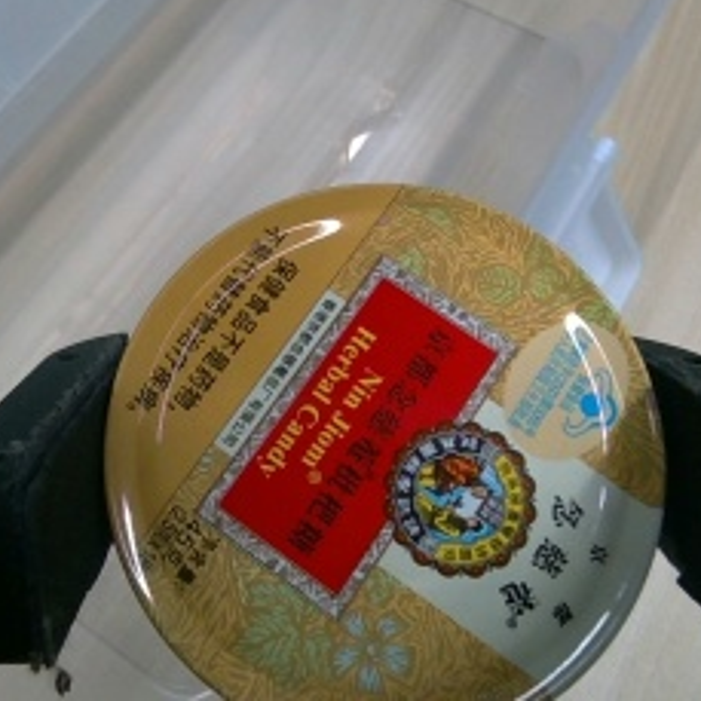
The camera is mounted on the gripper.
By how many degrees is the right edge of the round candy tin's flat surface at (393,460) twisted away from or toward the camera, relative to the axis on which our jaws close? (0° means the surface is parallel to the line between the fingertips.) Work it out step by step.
Normal (right, down, forward): x=0.07, y=-0.16, z=-0.98
Line between the fingertips: x=1.00, y=0.00, z=0.06
Result: away by 1 degree

